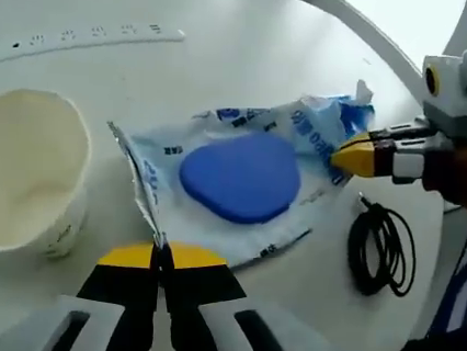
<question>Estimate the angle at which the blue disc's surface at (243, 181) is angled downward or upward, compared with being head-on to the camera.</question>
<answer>Up by 29°.</answer>
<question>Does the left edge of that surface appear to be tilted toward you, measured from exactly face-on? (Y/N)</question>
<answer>Y</answer>
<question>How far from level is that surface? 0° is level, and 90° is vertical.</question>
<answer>5°.</answer>
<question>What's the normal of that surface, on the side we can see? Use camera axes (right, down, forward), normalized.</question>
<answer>(0.45, -0.45, -0.77)</answer>
